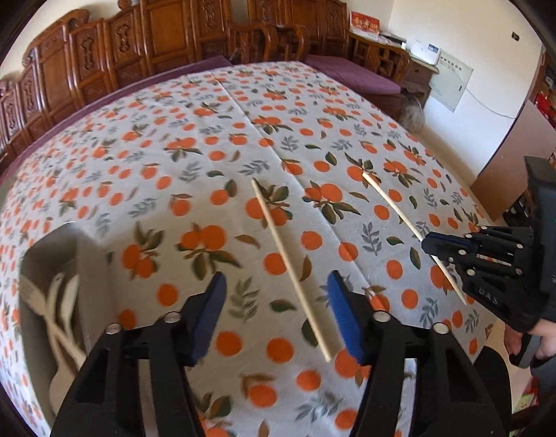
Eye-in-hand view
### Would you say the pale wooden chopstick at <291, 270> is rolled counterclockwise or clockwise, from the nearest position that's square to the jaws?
CCW

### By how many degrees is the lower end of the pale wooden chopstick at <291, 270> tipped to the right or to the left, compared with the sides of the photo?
right by 23 degrees

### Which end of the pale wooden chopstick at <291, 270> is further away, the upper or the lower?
upper

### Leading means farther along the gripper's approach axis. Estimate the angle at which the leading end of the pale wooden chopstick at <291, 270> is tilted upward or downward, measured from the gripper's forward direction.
up by 43 degrees

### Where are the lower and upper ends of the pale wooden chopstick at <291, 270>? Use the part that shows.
<330, 361> and <252, 179>

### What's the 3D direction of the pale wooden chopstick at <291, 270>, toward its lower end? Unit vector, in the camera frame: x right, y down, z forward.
x=0.36, y=0.79, z=-0.50

